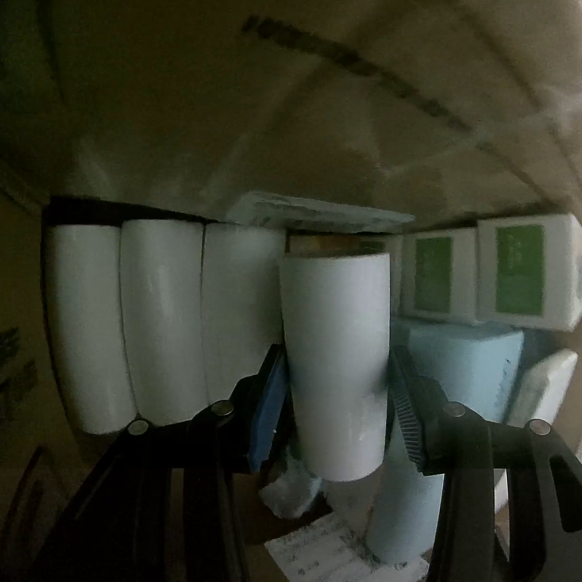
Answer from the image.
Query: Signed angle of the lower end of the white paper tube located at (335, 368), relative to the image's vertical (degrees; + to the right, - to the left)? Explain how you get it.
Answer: Ends: lower (345, 481); upper (327, 254)
Result: 5
